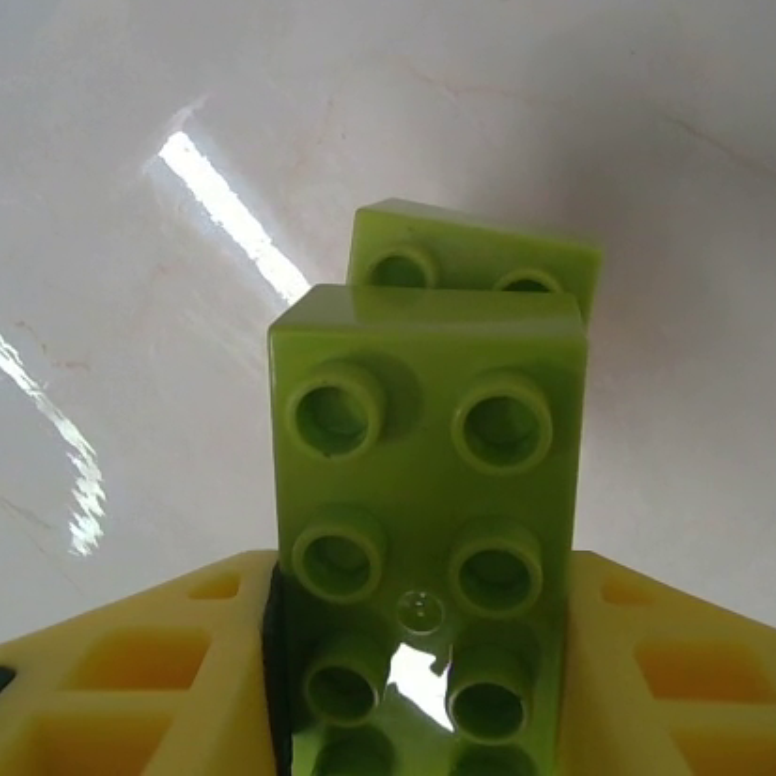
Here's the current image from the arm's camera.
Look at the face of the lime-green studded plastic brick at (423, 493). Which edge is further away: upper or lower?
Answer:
Lower.
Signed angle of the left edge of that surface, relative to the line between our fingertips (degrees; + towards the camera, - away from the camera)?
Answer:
-4
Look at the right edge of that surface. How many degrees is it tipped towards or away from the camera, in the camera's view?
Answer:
Towards by 4°.
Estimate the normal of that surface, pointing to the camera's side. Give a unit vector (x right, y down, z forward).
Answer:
[-0.11, 0.31, -0.94]
